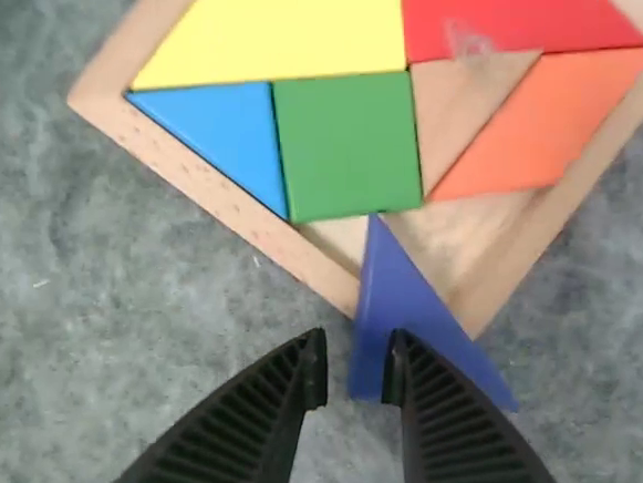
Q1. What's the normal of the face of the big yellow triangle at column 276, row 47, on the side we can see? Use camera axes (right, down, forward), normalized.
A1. (0.04, 0.04, -1.00)

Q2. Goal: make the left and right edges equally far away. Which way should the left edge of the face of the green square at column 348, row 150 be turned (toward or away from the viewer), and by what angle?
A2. Turn it away from the viewer by 6 degrees.

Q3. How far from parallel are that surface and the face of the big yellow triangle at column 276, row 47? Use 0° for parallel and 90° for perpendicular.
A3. 2 degrees.

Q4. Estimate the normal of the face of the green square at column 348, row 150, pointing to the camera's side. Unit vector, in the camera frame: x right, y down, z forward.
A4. (0.06, 0.07, -1.00)

